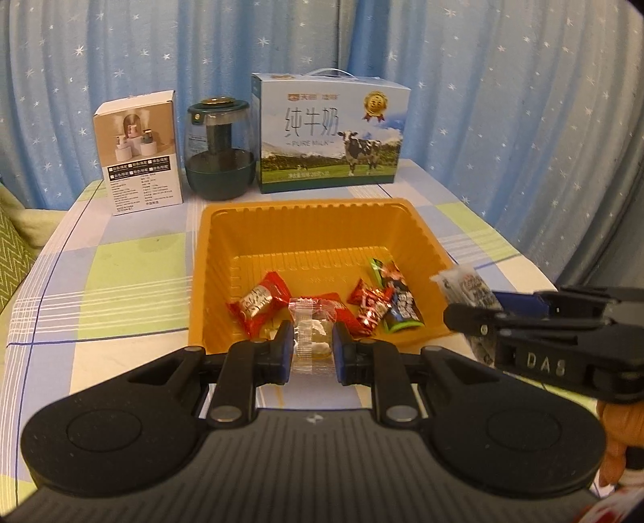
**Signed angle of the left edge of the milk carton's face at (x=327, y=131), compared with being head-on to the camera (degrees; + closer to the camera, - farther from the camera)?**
21

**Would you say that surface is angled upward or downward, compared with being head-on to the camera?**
Down

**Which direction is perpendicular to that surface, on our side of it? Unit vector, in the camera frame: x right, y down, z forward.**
x=0.33, y=0.62, z=-0.72

